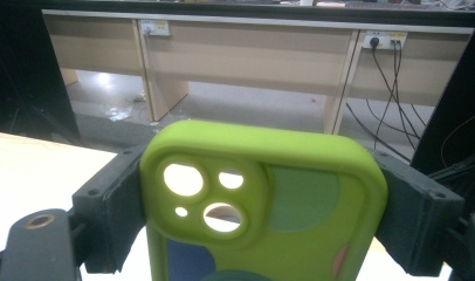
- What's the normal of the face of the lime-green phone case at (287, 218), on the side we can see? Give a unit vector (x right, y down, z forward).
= x=-0.06, y=0.33, z=-0.94
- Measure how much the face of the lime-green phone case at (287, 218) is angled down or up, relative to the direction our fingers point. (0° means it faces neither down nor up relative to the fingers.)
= down by 2 degrees
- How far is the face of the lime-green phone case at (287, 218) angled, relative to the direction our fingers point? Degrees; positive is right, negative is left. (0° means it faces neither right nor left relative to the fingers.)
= -6
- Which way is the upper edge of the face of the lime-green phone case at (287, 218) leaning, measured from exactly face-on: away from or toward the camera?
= toward
